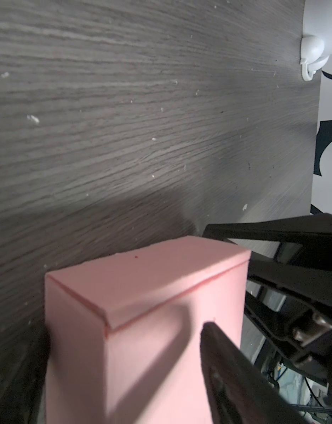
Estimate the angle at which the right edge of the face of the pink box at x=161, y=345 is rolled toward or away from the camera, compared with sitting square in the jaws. 40 degrees away
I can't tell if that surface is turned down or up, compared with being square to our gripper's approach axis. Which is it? Up
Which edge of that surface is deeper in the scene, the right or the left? Right
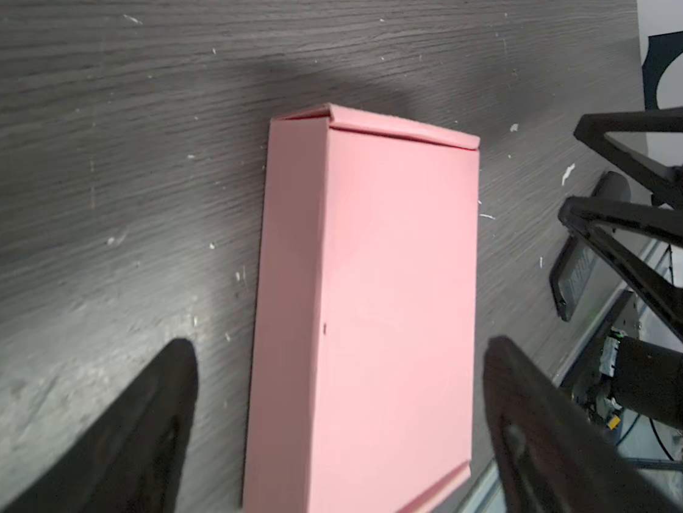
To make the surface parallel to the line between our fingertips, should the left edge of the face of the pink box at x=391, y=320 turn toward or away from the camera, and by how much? Turn it 40 degrees away from the camera
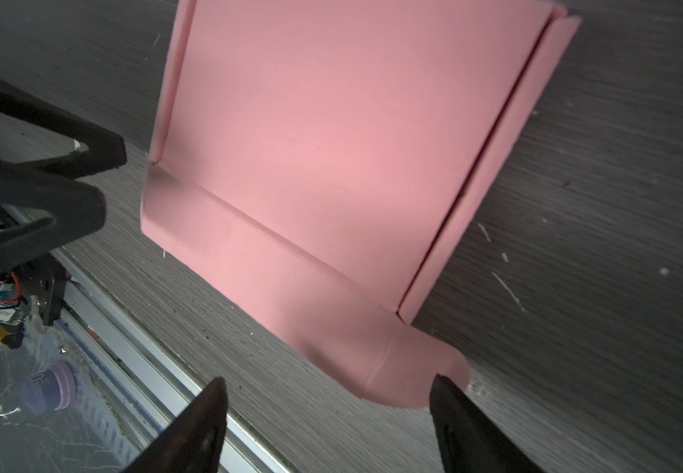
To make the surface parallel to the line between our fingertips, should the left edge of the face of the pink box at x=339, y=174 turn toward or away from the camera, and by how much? Turn it 23 degrees toward the camera
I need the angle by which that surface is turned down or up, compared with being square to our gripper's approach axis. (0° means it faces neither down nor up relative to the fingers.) 22 degrees up
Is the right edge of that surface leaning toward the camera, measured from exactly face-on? Yes
